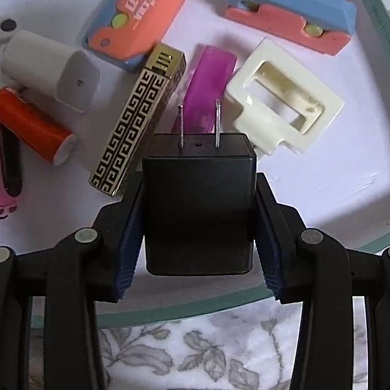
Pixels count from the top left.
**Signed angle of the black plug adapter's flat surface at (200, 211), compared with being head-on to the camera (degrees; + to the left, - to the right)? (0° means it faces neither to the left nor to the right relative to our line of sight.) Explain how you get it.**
Normal (right, down, forward): x=-0.04, y=0.43, z=-0.90
Result: 2

